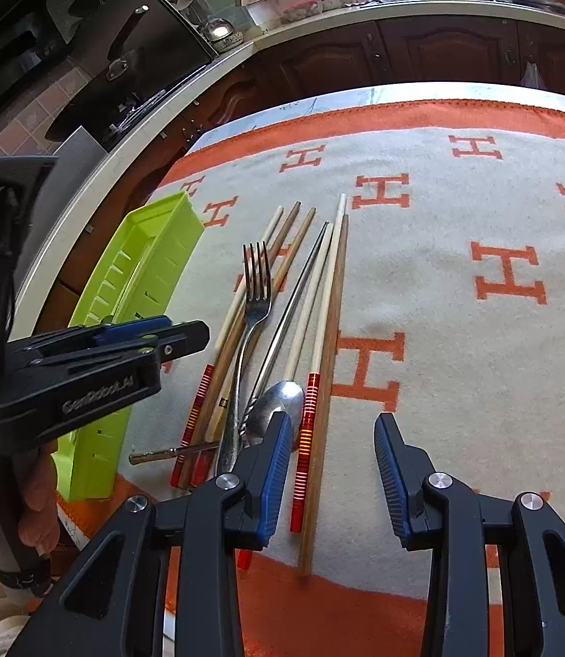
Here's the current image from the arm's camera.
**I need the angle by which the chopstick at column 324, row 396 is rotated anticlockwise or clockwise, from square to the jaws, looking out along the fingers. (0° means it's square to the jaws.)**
Clockwise by 8 degrees.

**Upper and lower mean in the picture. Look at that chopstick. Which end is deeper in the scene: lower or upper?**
The upper end.

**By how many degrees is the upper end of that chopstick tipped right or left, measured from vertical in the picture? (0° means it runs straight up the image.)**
Right by 7 degrees.

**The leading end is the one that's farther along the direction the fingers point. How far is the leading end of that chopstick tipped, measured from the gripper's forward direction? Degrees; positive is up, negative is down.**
53

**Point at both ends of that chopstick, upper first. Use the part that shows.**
column 346, row 214 and column 304, row 576

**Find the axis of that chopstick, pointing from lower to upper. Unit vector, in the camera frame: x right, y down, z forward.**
[0.17, -0.90, 0.41]

